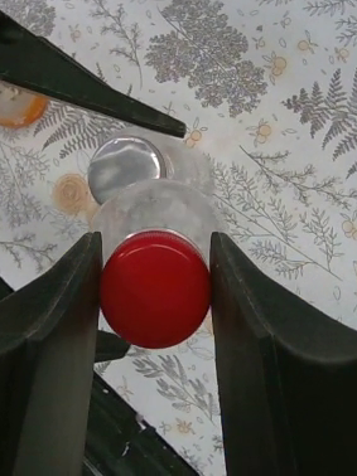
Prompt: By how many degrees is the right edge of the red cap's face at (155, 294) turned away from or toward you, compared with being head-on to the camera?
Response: 1° away

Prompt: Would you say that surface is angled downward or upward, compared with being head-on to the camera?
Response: Down

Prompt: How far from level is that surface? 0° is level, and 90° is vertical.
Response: 20°

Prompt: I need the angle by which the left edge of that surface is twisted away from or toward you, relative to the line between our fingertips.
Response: 2° toward

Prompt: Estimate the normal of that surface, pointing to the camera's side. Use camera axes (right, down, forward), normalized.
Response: [0.06, 0.11, -0.99]

